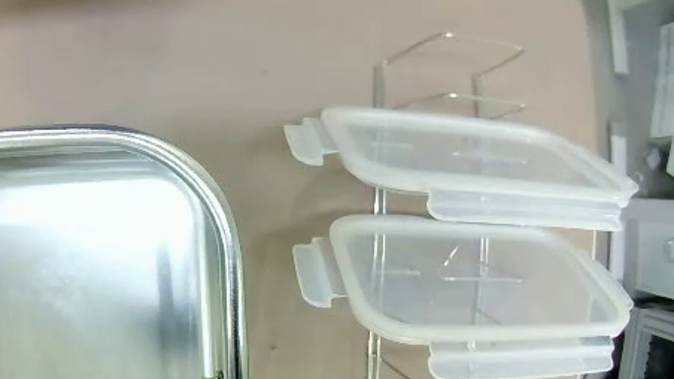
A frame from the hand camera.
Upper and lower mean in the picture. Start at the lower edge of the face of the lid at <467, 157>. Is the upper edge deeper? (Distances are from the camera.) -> Yep
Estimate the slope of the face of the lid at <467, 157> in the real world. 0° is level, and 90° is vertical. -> 69 degrees
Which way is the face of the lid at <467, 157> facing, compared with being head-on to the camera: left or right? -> Right
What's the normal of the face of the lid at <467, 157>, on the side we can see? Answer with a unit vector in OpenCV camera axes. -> [0.12, -0.93, -0.34]
